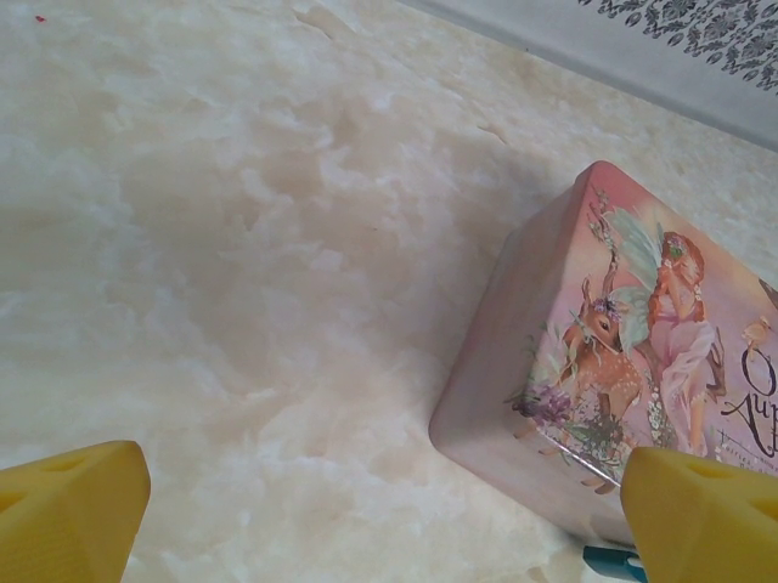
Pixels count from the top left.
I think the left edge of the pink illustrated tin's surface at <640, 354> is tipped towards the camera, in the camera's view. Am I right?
yes
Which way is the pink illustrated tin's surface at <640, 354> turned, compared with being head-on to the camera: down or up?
up
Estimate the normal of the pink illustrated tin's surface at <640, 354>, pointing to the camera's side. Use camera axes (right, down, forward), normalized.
[0.40, -0.37, -0.84]
